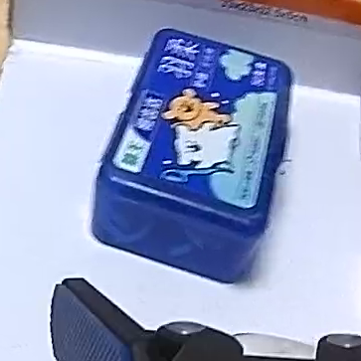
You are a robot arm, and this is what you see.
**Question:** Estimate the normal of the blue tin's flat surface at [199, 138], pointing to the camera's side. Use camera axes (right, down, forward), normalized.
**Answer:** (0.20, -0.65, -0.73)

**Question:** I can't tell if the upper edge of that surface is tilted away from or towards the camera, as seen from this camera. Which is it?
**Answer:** Away.

